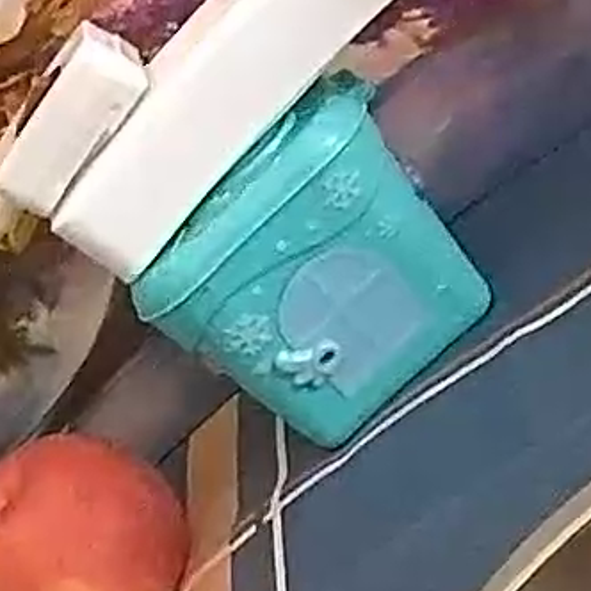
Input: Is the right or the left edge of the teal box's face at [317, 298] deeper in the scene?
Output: the right edge
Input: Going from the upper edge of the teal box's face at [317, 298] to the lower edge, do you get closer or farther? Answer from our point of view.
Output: farther
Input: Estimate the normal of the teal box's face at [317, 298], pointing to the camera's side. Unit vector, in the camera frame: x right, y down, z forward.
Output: x=0.22, y=0.38, z=-0.90
